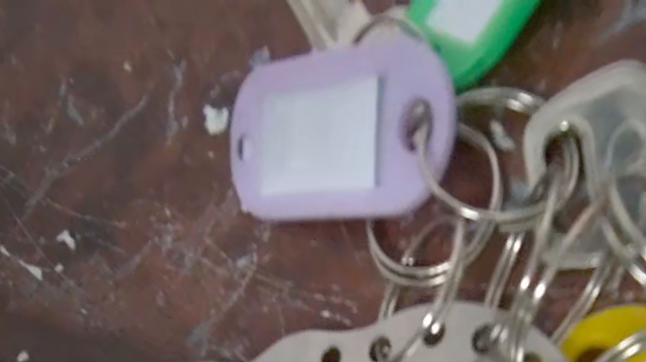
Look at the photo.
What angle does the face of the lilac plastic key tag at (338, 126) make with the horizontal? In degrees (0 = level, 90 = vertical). 2°
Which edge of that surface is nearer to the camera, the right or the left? the right edge
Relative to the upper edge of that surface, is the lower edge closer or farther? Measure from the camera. closer
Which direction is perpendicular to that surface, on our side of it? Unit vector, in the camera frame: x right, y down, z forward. x=-0.56, y=-0.42, z=-0.72
